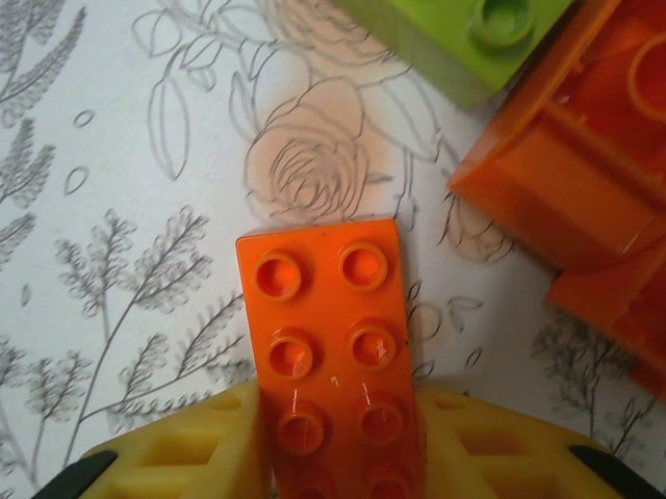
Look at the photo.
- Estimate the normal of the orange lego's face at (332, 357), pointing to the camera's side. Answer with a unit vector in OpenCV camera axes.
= [0.00, 0.13, -0.99]
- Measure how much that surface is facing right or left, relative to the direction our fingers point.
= 0°
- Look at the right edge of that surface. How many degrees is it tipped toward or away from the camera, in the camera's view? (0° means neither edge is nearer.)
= 0°
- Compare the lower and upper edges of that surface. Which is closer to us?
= upper
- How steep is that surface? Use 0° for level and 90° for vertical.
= 2°
